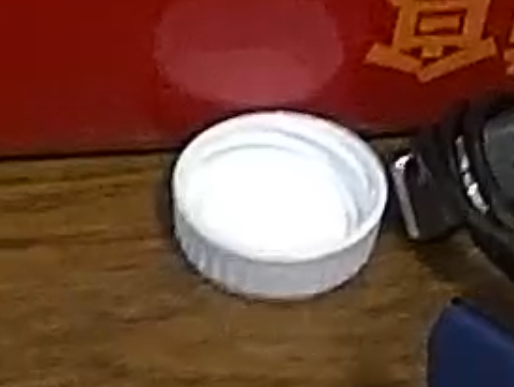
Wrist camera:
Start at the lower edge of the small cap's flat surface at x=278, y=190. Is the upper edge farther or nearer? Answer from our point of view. farther
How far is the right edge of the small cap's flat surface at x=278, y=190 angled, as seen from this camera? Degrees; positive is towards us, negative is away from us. -7
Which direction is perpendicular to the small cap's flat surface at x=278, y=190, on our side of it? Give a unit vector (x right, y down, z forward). x=0.08, y=-0.67, z=-0.74
